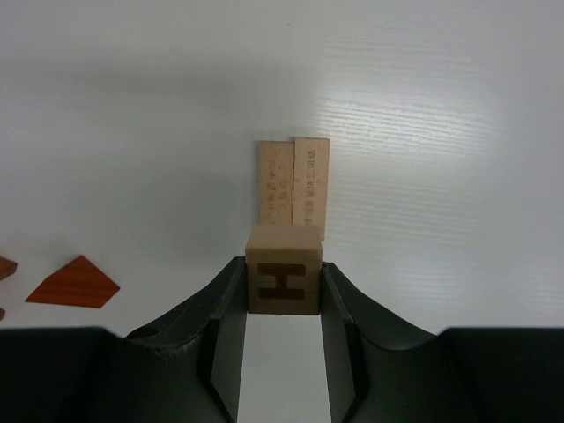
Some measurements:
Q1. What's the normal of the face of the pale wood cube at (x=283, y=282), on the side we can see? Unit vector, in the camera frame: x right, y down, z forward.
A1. x=-0.04, y=0.30, z=-0.95

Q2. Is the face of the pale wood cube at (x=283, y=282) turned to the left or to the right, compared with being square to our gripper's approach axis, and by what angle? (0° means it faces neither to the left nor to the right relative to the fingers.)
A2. 2° left

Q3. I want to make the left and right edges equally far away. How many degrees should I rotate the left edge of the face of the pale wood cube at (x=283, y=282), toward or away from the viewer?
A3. turn it 2° toward the viewer

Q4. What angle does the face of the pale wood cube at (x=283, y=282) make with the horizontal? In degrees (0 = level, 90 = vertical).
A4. 2°

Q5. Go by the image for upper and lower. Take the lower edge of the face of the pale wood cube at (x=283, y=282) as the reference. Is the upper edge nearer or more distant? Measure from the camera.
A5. nearer

